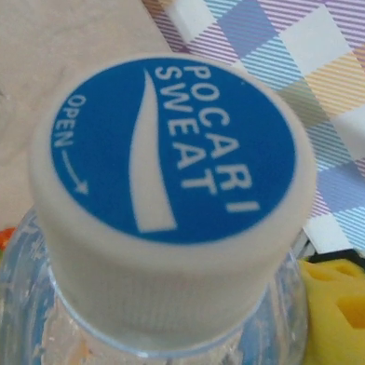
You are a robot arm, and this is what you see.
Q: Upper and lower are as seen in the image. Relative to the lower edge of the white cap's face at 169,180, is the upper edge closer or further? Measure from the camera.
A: further
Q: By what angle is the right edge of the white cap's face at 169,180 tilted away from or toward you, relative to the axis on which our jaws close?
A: 2 deg away
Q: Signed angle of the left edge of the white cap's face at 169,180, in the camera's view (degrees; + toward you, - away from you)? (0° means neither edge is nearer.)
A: 5
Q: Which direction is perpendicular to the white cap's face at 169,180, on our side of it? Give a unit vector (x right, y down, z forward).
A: [0.10, -0.60, -0.79]
